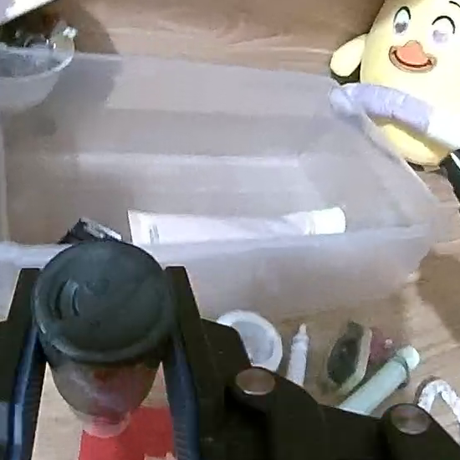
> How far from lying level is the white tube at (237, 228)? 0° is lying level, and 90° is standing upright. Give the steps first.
Ends: left (128, 232); right (345, 221)
Axis, right to left (right, down, forward): (-0.93, 0.04, -0.37)
Up: (0.32, -0.68, -0.66)
Result: 5°.
